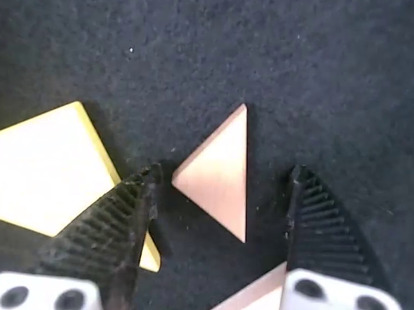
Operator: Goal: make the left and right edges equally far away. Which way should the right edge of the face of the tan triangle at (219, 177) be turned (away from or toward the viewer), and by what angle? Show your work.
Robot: Normal (right, down, forward): (0.05, 0.46, -0.89)
Result: Turn it toward the viewer by 6°.
